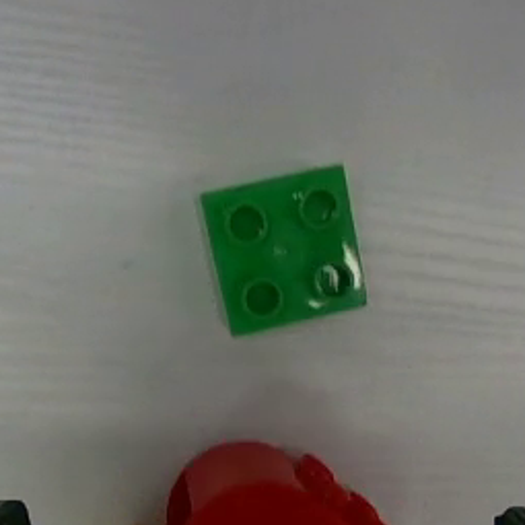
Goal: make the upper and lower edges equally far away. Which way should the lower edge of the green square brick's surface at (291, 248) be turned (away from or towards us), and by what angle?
Turn it 5° towards us

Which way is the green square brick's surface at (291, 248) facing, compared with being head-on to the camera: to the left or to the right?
To the right

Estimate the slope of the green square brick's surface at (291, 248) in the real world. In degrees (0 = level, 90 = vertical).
1°

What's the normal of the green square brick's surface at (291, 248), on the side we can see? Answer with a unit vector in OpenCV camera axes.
(0.14, 0.09, -0.99)

